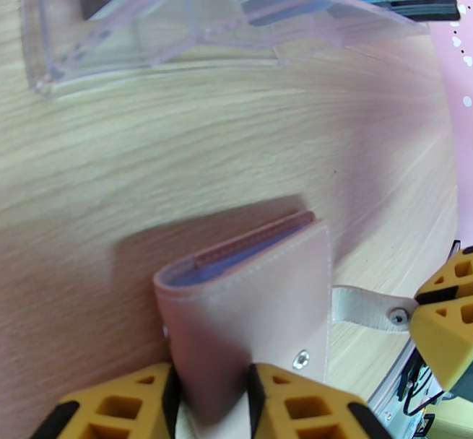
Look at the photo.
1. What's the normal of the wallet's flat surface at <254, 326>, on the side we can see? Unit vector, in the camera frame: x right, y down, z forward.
(0.67, 0.08, -0.74)
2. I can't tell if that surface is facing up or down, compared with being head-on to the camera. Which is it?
down
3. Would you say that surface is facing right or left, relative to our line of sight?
right
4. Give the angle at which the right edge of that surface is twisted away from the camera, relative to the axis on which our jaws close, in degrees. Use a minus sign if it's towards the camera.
36
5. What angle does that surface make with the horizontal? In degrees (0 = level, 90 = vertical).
2 degrees
